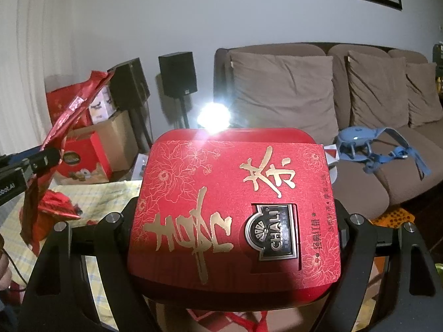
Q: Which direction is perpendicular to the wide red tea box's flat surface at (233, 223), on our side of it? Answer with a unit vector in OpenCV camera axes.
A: (-0.08, -0.50, -0.86)
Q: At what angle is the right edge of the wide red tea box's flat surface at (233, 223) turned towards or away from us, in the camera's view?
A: Towards by 2 deg.
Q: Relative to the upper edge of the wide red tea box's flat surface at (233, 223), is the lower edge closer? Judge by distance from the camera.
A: Yes.
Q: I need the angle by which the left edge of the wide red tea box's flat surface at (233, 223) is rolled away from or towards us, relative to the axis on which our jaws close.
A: Away by 2 deg.
